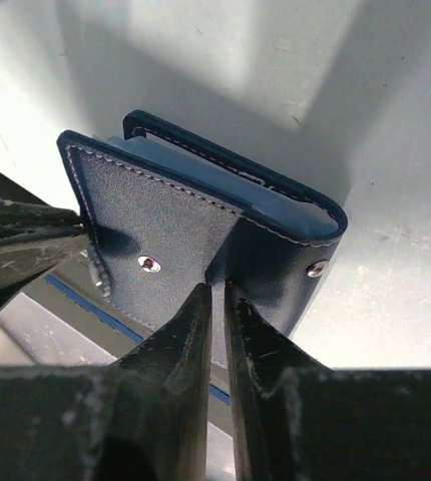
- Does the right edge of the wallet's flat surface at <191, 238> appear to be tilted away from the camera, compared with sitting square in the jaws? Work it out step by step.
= Normal (right, down, forward): x=-0.42, y=0.70, z=-0.58
Line between the fingertips: x=1.00, y=0.00, z=-0.01
Result: No
